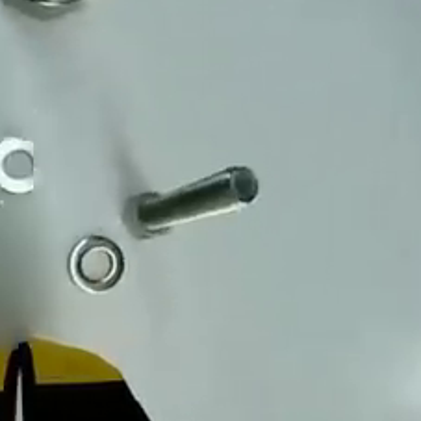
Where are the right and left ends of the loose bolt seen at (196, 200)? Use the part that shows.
(258, 183) and (133, 216)
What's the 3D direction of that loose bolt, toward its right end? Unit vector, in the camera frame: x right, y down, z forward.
(0.52, -0.10, -0.85)
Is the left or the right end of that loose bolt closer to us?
right
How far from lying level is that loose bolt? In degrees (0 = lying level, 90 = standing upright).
88°
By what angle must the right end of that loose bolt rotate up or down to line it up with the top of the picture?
turn it 15° down
